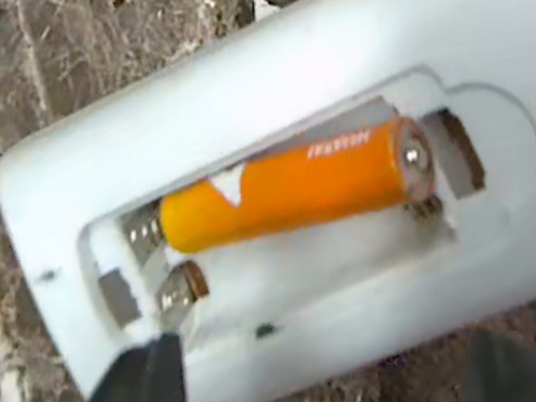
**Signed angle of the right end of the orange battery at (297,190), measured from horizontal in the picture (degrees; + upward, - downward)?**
17

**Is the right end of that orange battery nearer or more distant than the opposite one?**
Nearer

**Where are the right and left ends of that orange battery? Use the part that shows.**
(431,149) and (159,232)

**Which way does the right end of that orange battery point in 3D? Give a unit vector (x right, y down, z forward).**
[0.86, -0.22, -0.47]

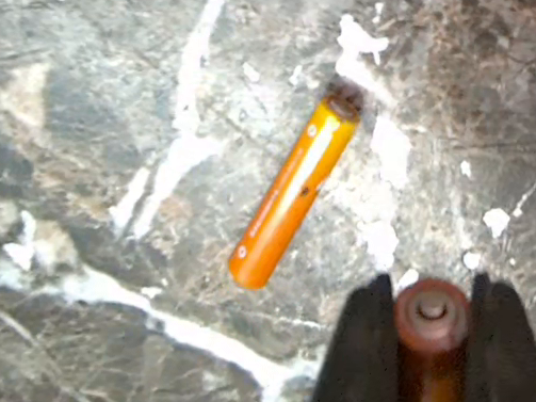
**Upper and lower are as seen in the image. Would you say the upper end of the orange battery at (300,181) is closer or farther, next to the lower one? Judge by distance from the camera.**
Closer

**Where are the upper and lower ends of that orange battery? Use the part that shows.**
(355,87) and (239,284)

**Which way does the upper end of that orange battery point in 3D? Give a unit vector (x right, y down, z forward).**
[0.49, -0.77, -0.41]

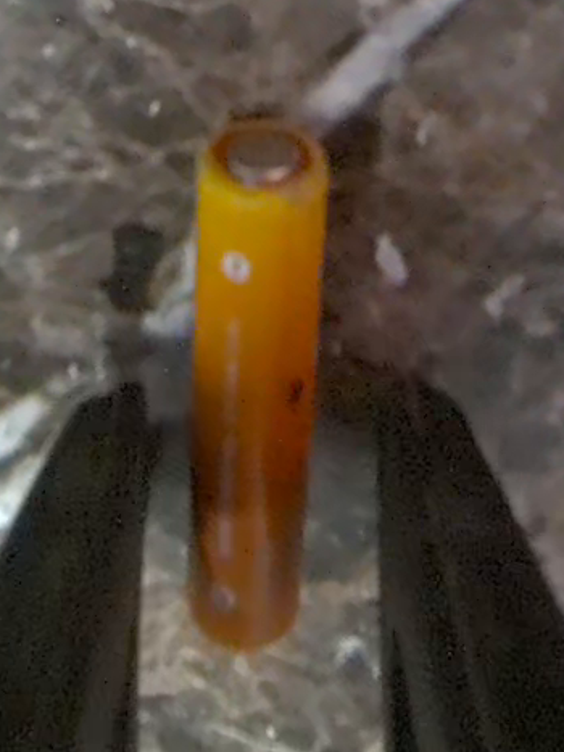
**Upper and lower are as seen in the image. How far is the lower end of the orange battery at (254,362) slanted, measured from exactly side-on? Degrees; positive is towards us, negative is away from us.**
-43

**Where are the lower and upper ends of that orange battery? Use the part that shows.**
(238,649) and (269,119)

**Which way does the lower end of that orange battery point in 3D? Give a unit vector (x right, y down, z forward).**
[-0.06, 0.75, 0.66]

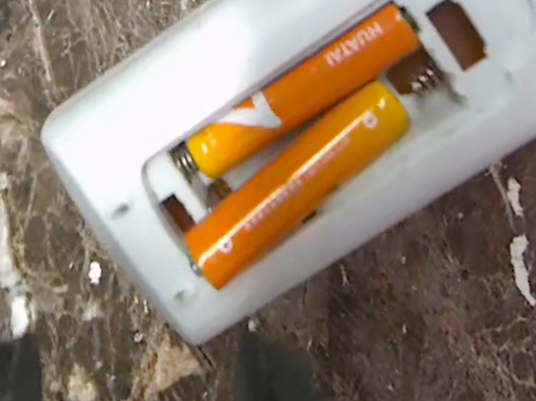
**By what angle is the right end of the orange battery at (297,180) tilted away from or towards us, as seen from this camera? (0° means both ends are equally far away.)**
3° towards

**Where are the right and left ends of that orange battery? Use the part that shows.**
(395,92) and (199,270)

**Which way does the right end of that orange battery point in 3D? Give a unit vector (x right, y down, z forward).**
[0.77, -0.63, -0.09]

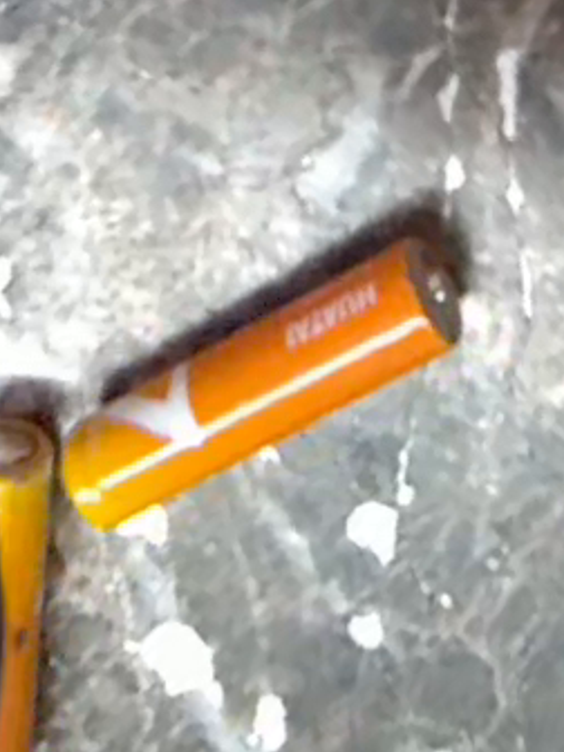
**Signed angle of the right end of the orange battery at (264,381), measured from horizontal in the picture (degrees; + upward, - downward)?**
29

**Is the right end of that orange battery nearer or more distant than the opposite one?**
Nearer

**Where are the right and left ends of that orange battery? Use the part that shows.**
(453,279) and (65,490)

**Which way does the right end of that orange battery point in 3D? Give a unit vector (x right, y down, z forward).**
[0.80, -0.37, -0.47]

